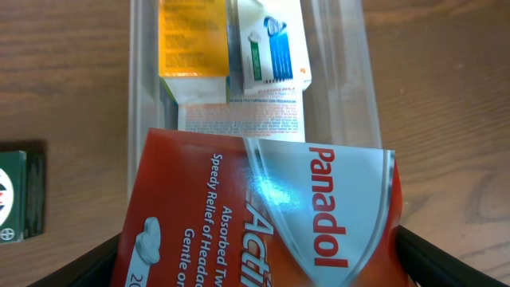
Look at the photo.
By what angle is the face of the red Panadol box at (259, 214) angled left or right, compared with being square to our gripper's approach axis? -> 1° right
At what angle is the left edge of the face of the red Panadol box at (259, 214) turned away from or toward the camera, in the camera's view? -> 1° toward
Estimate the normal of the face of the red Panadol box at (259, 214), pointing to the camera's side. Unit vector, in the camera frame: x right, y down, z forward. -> x=0.01, y=-0.29, z=-0.96
